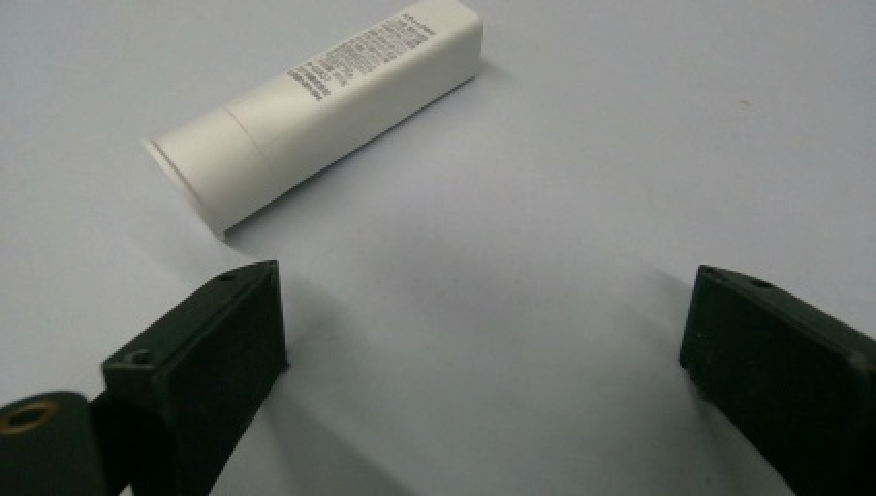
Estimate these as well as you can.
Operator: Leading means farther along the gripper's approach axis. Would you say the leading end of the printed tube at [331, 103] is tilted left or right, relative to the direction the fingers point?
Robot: Right.
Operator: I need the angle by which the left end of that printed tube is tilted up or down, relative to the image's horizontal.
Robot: 29° down.
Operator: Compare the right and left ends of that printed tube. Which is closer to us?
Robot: Left.
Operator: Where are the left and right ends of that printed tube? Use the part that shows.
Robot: [177, 189] and [481, 22]
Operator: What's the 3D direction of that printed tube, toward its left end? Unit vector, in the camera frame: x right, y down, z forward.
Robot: [-0.74, 0.57, -0.36]
